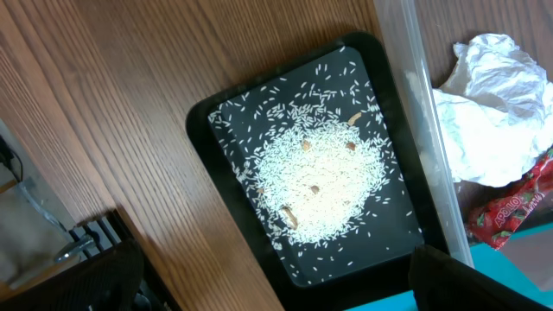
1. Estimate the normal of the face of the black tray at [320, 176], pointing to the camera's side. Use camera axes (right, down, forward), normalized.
x=-0.06, y=0.31, z=-0.95
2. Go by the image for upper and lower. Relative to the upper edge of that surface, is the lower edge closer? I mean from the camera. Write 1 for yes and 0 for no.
0
